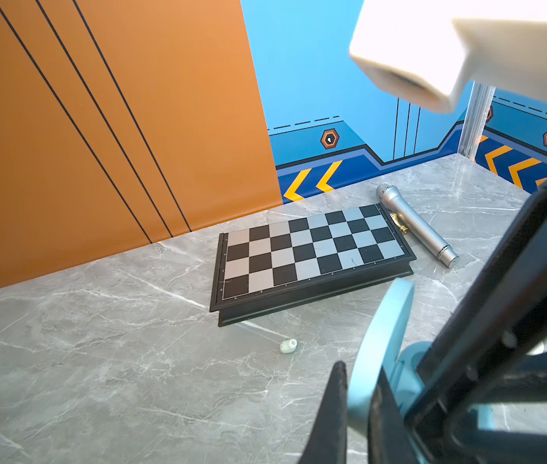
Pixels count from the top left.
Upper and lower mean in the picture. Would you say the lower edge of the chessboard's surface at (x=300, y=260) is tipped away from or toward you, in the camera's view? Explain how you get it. Normal (right, down, forward): (-0.20, -0.75, -0.63)
Result: toward me
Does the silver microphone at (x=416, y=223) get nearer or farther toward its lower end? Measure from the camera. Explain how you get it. Ends: lower (x=455, y=264); upper (x=379, y=185)
Axis, upper to lower (right, down, forward): (0.28, 0.63, -0.73)
Result: nearer
